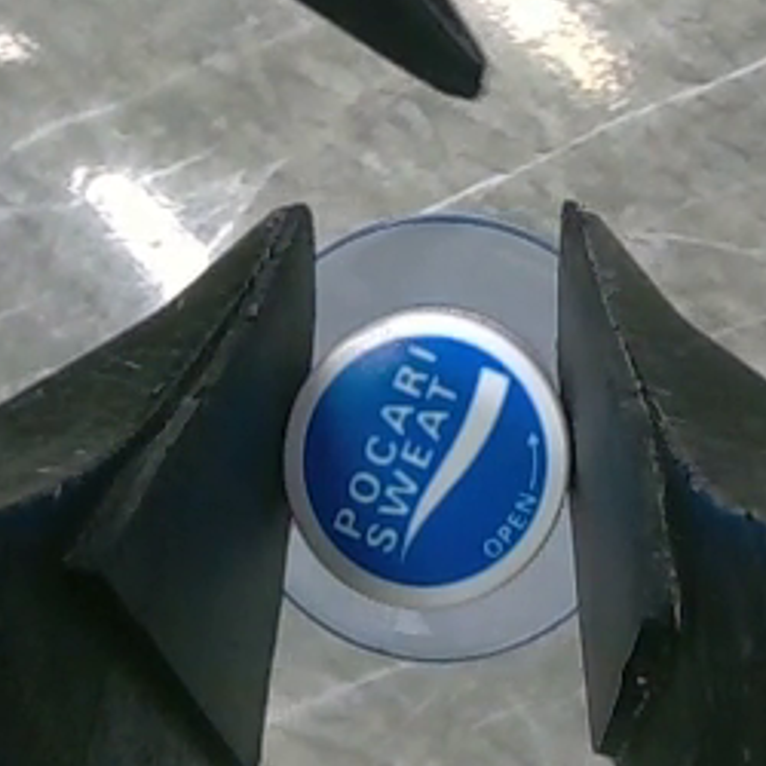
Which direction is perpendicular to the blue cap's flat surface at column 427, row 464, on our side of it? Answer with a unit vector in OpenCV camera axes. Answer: x=-0.08, y=0.00, z=-1.00
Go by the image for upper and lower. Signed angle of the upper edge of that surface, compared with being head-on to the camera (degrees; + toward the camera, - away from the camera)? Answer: 4
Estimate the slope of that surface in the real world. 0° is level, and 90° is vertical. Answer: 9 degrees.
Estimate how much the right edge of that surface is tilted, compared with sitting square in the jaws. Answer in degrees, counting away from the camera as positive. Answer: 0
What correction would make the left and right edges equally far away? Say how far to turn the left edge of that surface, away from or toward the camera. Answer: Turn it 2 degrees toward the camera.
